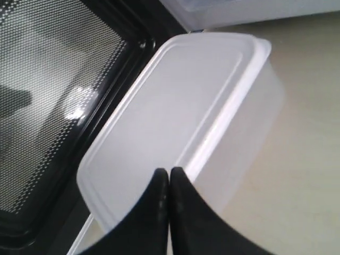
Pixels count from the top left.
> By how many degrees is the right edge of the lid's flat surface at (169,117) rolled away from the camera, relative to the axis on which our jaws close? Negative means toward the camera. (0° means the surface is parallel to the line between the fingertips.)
-39
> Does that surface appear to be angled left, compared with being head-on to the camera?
Yes
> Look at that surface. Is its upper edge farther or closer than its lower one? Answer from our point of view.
Farther
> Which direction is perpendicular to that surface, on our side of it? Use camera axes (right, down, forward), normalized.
(-0.61, -0.49, -0.62)
